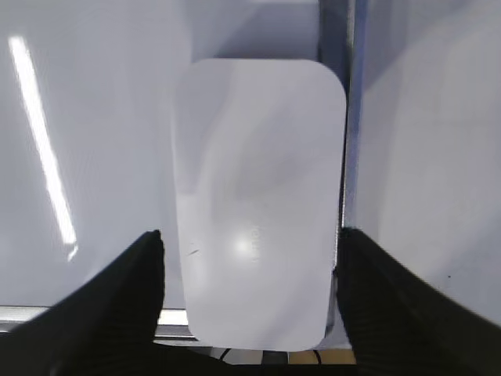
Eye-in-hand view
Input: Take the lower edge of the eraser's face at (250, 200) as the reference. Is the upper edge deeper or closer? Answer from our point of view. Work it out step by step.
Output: Normal (right, down, forward): (-0.08, 0.38, -0.92)
Result: Closer.
